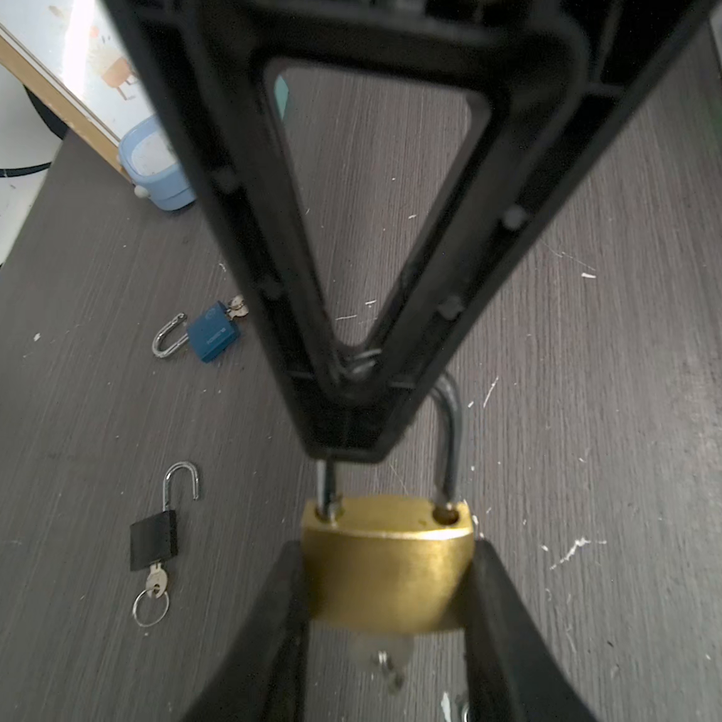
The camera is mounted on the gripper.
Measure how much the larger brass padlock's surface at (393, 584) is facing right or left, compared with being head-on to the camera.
1° left
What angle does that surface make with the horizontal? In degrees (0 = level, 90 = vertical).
43°
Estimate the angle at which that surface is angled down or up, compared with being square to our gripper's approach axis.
10° up
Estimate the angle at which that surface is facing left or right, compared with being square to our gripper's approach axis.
3° left
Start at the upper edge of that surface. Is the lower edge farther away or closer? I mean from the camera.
Farther away
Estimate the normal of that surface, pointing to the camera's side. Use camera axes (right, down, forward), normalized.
x=-0.08, y=0.36, z=-0.93
